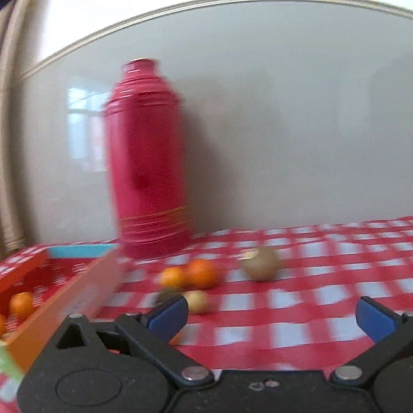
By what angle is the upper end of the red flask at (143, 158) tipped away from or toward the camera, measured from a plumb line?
0 deg.
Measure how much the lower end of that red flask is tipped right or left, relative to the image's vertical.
4 deg right.
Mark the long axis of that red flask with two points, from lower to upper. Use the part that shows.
(155, 257) and (143, 58)
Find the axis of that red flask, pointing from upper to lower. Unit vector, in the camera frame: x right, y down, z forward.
(0.09, 0.98, 0.20)
